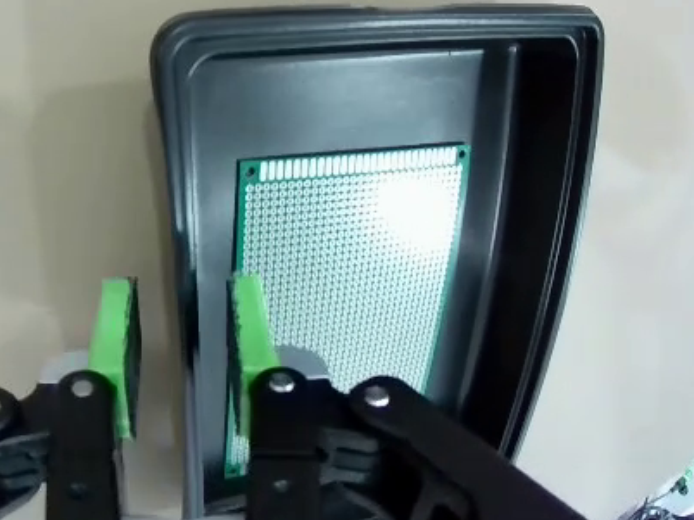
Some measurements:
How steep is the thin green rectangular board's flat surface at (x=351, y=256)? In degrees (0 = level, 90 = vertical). 1 degree
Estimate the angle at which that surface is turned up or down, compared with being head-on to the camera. Down by 28 degrees
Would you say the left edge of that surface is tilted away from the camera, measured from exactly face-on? No
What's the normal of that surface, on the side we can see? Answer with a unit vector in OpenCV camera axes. (0.45, 0.43, -0.78)
